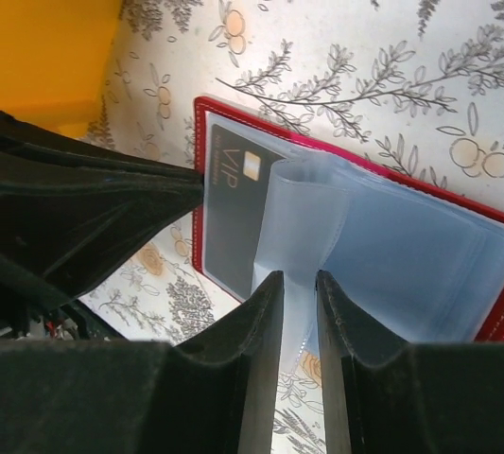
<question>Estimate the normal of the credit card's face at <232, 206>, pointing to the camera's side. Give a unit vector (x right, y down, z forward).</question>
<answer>x=-0.68, y=0.34, z=-0.65</answer>
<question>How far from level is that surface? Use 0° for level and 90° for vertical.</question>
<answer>2°.</answer>
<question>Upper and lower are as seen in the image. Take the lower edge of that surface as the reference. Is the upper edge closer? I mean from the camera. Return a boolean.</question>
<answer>True</answer>
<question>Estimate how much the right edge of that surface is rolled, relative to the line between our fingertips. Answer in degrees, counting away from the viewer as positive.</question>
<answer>-36</answer>
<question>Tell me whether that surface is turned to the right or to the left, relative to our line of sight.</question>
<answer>To the left.</answer>
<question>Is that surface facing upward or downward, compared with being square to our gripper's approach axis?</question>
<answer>Upward.</answer>
